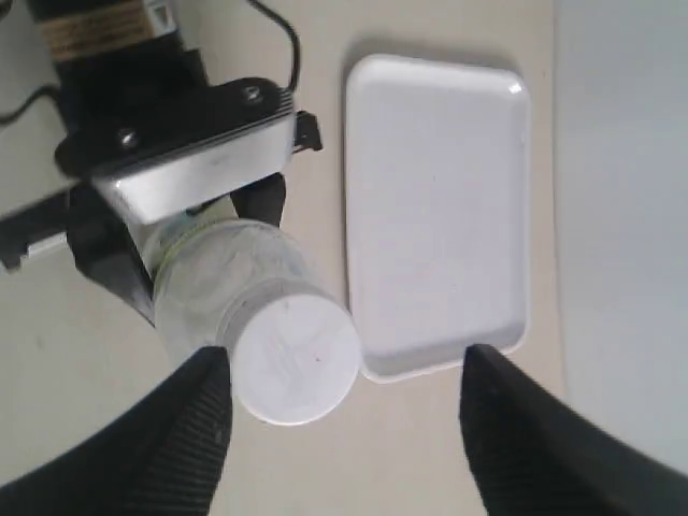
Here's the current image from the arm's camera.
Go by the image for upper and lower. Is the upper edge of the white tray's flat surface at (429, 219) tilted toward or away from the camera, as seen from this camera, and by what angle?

toward by 2 degrees

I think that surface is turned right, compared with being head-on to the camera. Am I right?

yes

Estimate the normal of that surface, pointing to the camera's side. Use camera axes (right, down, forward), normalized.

[0.49, 0.09, -0.87]

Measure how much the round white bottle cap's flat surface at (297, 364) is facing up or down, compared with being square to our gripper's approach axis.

up by 21 degrees

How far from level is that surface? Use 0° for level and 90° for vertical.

4 degrees

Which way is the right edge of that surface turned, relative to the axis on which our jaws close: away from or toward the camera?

away

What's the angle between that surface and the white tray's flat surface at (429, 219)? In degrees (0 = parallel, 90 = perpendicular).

4 degrees

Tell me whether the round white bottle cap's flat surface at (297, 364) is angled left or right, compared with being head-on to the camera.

right

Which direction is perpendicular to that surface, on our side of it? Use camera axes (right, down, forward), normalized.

[0.45, 0.04, -0.89]

